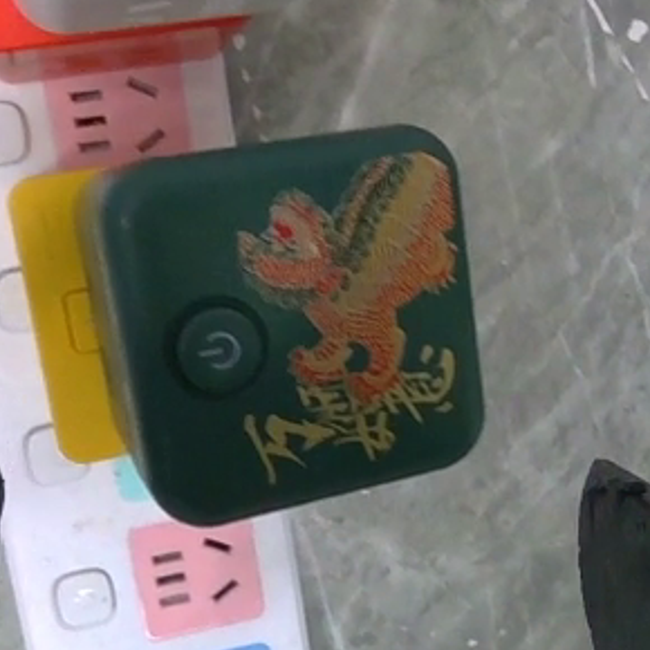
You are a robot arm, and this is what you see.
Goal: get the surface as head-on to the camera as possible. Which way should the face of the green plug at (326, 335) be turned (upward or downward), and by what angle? Turn it up by 8°.
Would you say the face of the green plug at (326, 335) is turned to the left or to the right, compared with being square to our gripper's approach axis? Right.
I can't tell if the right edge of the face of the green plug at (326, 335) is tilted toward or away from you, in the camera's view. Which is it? Away.
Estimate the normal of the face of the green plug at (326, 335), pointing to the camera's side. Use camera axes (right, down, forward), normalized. (0.29, 0.12, -0.95)
